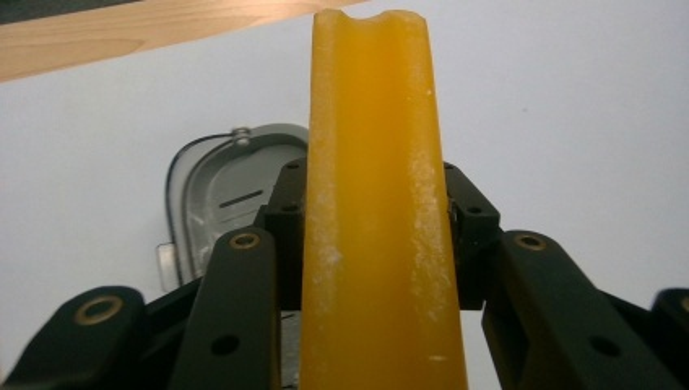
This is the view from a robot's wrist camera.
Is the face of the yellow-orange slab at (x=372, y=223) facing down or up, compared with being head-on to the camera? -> up
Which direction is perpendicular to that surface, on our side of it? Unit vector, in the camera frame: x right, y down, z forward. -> [0.00, -0.35, -0.94]
